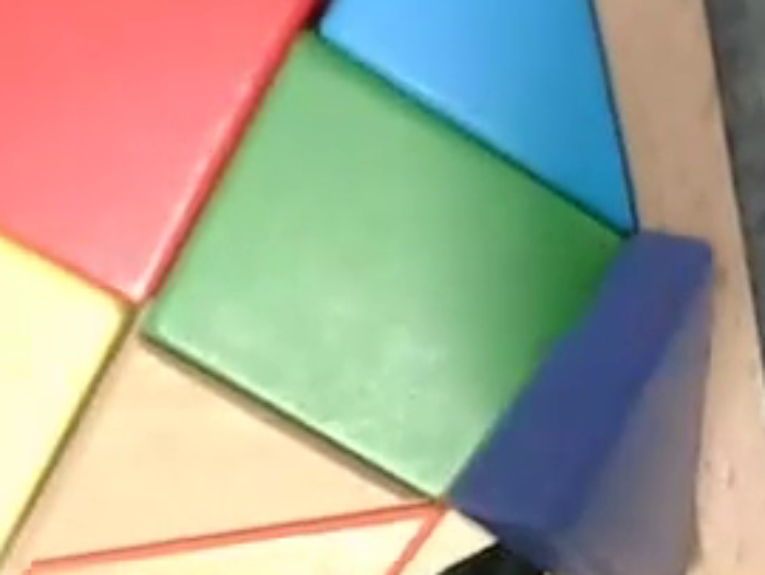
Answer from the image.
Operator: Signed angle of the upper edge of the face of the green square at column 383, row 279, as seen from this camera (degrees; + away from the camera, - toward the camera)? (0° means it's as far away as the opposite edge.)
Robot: -19
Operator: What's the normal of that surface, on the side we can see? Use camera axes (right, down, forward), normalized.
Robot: [-0.16, 0.33, -0.93]
